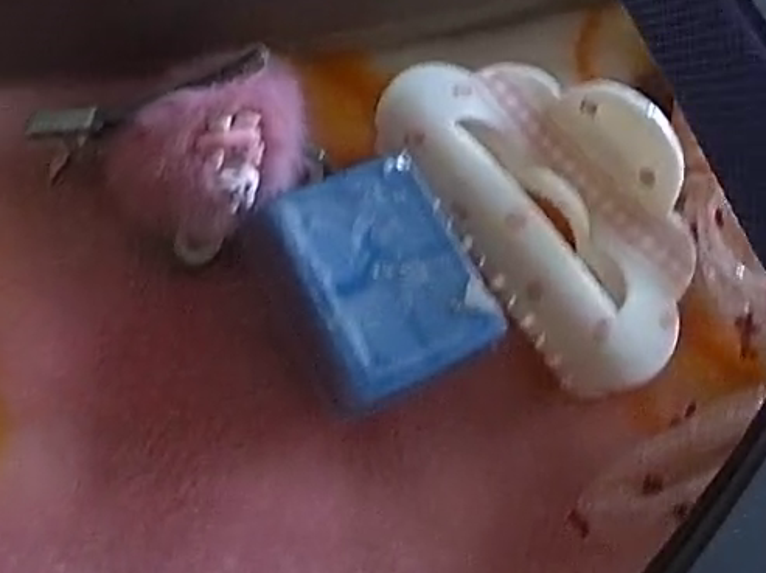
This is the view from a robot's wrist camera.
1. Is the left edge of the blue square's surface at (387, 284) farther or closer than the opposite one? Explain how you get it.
Normal (right, down, forward): x=0.27, y=-0.26, z=-0.93
Result: closer
